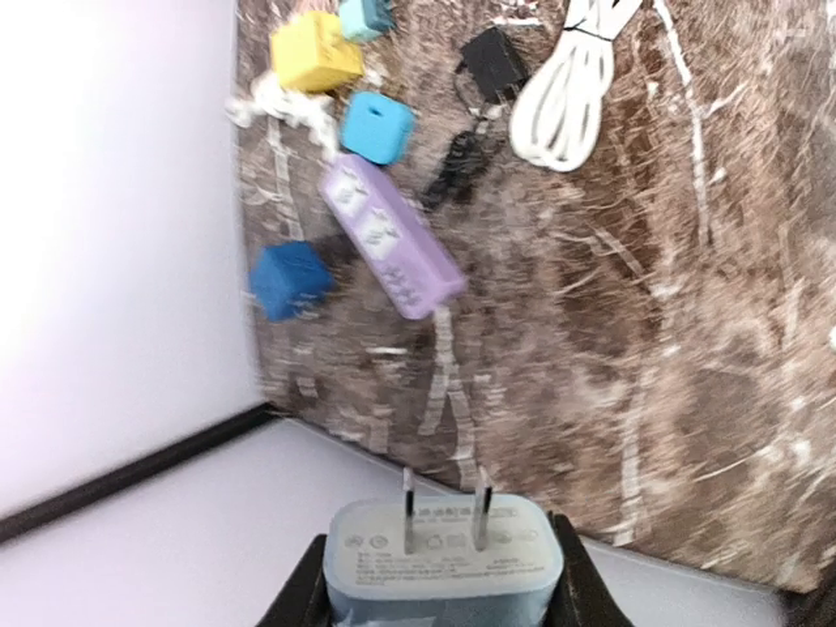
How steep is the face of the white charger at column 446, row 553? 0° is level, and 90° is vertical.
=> 82°
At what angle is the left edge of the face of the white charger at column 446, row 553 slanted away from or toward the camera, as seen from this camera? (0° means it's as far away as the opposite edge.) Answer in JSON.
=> {"direction": "toward", "degrees": 4}
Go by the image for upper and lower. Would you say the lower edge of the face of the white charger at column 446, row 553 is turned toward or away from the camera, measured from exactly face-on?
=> toward
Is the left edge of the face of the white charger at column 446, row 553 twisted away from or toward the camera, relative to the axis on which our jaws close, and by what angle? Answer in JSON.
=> {"direction": "toward", "degrees": 2}
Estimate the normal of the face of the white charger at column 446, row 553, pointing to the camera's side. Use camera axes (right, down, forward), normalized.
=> x=0.02, y=-0.89, z=-0.46
